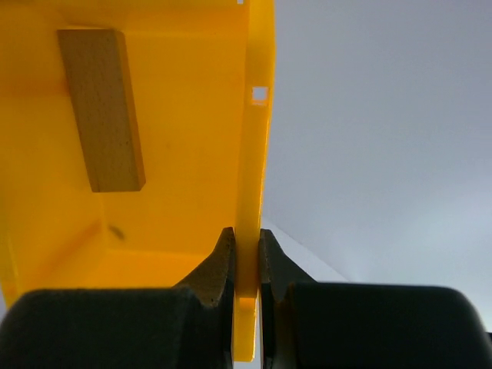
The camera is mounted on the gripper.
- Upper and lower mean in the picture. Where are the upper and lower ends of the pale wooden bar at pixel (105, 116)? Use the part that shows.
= (91, 28) and (118, 193)
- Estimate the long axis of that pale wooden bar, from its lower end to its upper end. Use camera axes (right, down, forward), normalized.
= [-0.01, -0.94, -0.33]
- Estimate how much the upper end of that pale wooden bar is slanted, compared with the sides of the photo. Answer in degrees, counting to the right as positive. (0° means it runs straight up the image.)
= -9
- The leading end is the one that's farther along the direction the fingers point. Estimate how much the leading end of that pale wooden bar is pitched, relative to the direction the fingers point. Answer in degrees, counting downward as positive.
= -60
